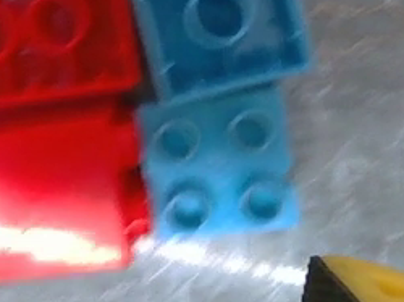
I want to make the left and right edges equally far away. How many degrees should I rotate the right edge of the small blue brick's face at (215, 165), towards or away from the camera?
Turn it 5 degrees towards the camera.
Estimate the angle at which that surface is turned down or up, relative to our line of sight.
18 degrees down.
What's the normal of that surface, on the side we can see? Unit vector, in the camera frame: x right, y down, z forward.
[0.07, 0.29, -0.95]
